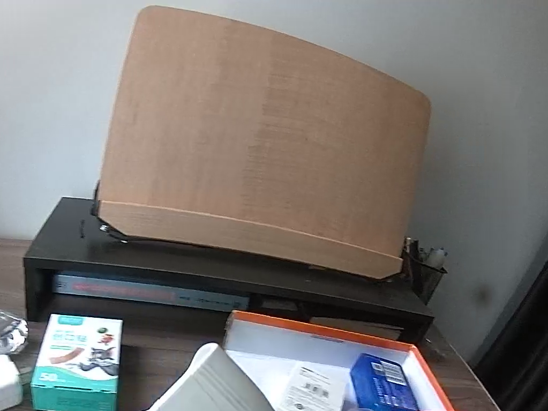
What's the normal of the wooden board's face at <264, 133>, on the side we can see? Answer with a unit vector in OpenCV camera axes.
x=0.32, y=0.06, z=-0.95
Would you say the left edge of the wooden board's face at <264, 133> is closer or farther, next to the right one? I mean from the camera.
closer
